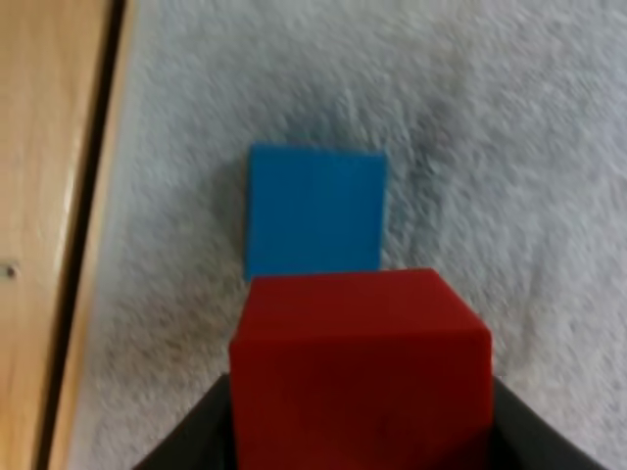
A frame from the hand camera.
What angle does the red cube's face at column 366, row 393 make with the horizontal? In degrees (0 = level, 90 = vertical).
9 deg
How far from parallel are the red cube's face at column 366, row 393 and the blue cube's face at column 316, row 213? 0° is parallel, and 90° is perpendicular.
8 deg
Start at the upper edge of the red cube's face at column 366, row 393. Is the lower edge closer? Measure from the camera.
no
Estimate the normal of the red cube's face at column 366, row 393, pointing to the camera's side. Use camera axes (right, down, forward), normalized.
(-0.01, 0.07, -1.00)
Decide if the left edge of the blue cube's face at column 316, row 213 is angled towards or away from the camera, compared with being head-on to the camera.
towards the camera
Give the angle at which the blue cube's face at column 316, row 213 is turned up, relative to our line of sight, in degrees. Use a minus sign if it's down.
-3
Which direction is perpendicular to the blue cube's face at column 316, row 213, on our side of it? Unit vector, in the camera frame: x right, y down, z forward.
(0.13, 0.08, -0.99)
